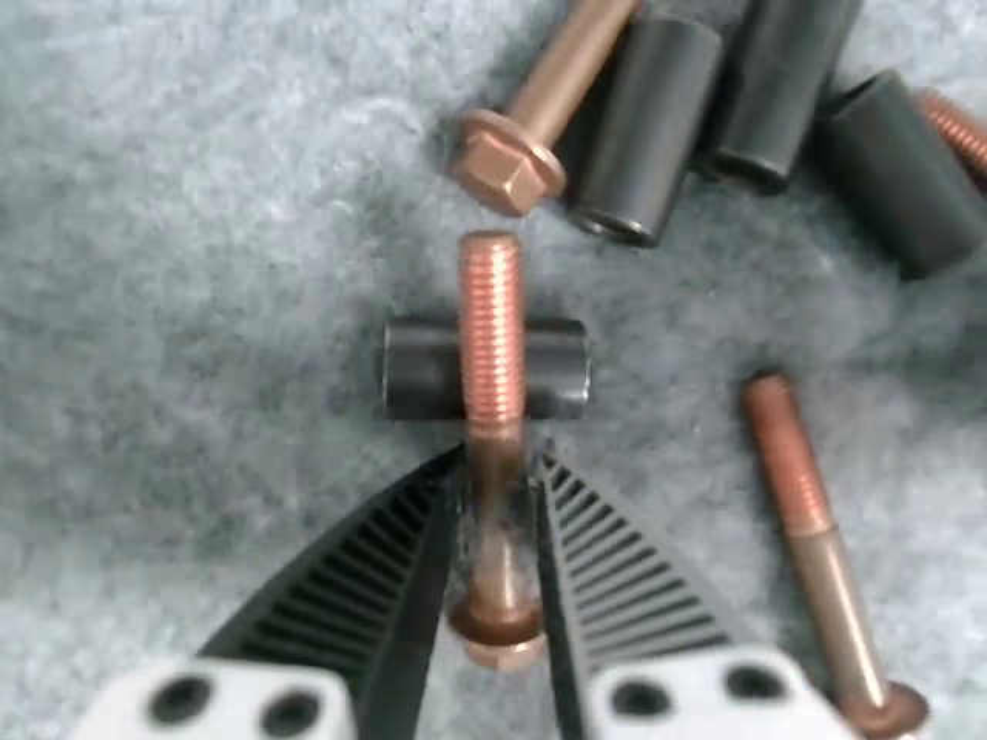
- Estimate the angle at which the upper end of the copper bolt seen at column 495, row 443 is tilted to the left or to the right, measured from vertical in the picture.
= To the left by 1°
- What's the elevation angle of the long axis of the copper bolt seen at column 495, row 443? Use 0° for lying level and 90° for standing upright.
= 11°
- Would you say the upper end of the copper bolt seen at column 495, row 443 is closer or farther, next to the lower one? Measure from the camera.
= Closer
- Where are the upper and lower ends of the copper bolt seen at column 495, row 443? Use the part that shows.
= column 491, row 231 and column 499, row 670
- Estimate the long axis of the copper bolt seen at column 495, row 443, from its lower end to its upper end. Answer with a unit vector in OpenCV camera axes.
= [-0.02, -0.97, -0.26]
